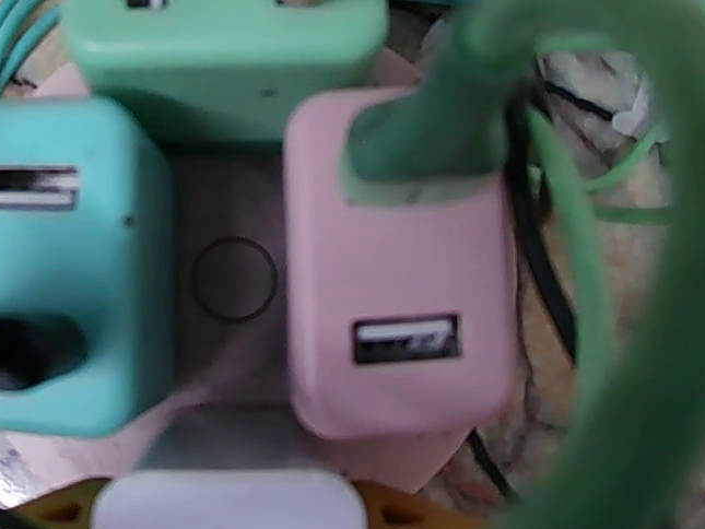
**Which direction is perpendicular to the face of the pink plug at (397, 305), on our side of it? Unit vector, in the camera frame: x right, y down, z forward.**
x=0.05, y=-0.03, z=-1.00

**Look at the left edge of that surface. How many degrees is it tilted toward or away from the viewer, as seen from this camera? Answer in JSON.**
{"direction": "toward", "degrees": 6}

